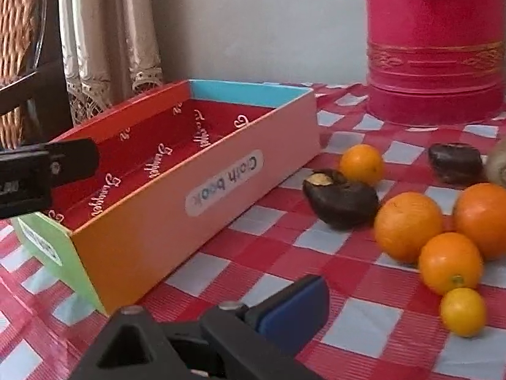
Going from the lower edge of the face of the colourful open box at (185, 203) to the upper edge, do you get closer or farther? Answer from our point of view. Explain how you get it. Normal (right, down, forward): x=0.75, y=0.18, z=-0.64
Result: closer
